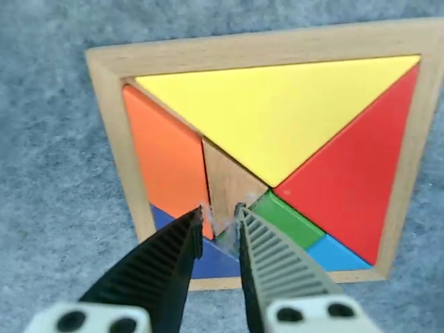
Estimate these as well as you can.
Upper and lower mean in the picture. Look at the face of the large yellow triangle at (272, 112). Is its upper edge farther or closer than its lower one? closer
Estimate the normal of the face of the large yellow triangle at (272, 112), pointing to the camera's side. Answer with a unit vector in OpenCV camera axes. (-0.02, 0.51, -0.86)
